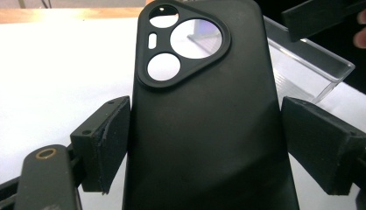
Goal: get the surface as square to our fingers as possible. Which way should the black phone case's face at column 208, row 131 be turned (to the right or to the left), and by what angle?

Turn it to the right by 2°

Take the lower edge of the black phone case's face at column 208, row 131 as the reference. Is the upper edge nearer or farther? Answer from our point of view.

Farther

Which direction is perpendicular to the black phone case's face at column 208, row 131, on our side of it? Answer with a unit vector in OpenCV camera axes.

x=-0.05, y=-0.35, z=-0.94

